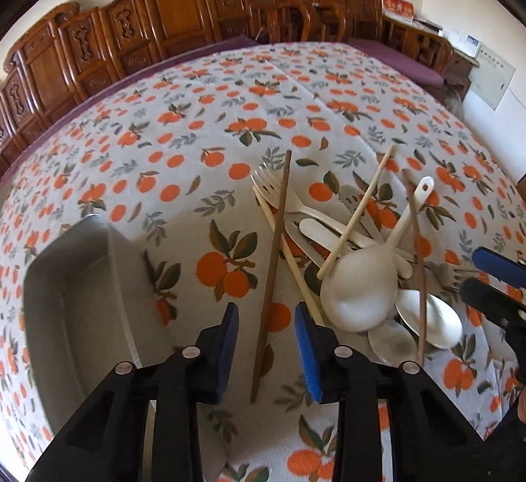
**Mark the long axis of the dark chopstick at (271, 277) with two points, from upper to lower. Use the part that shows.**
(289, 149) and (252, 403)

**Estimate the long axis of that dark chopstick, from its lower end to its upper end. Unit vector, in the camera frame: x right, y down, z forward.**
x=0.15, y=-0.90, z=0.41

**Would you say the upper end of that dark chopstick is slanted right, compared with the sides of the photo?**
yes

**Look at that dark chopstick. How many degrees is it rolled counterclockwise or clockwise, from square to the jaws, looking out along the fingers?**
10° clockwise

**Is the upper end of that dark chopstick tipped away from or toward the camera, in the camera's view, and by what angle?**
22° away

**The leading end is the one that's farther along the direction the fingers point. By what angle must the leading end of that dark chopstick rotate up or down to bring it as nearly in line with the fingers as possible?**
turn it 53° down

